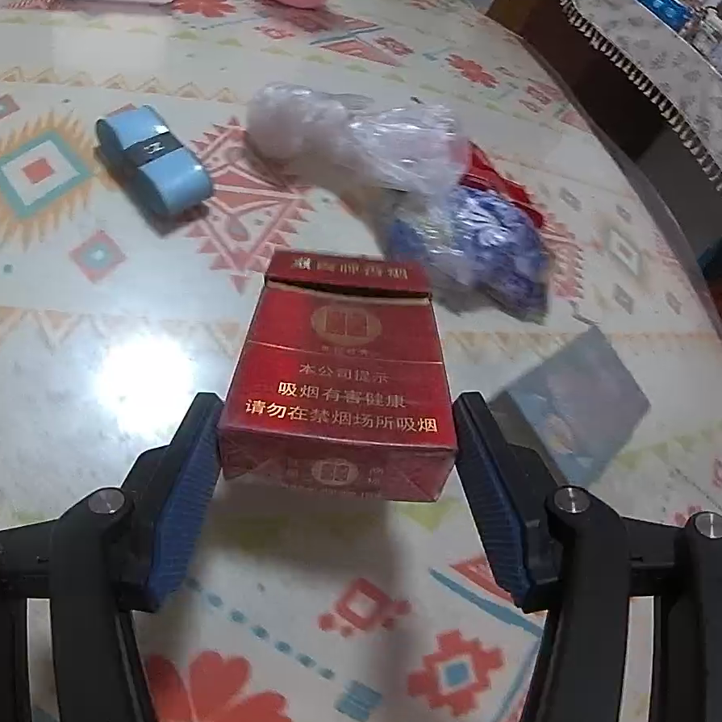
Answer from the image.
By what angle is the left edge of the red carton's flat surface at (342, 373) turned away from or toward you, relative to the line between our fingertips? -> 5° toward.
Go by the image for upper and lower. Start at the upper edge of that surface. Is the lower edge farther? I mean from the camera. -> Nope.
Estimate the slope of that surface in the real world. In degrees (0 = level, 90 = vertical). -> 22°.
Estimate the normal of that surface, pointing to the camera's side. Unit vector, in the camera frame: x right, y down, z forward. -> x=0.12, y=-0.72, z=-0.69
